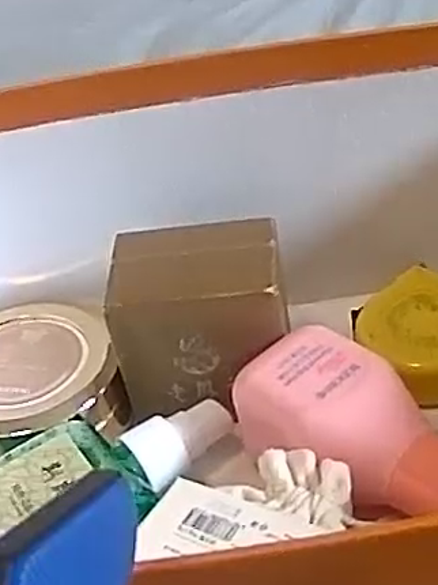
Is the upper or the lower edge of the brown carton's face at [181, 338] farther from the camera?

lower

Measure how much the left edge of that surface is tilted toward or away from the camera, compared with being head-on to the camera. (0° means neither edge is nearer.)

8 degrees away

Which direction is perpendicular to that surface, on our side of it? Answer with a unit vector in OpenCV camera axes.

[-0.08, 0.53, -0.84]

